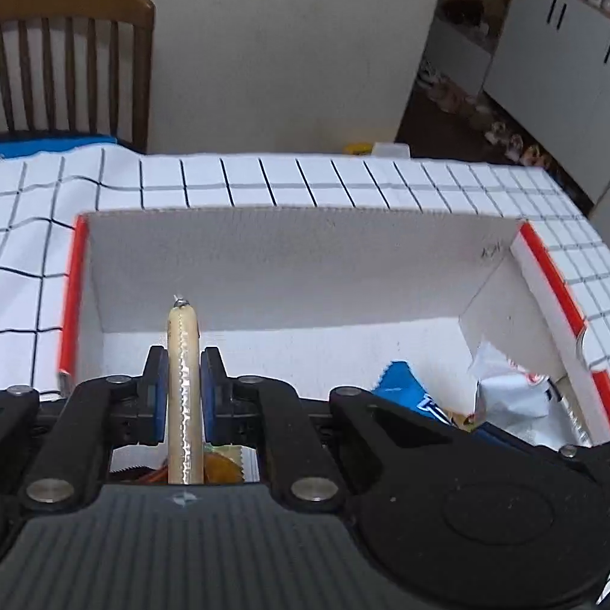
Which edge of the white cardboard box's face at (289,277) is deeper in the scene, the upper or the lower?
Lower.
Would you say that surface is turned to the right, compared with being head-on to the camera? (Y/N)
Y
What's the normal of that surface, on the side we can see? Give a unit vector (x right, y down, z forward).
(0.23, 0.78, -0.58)
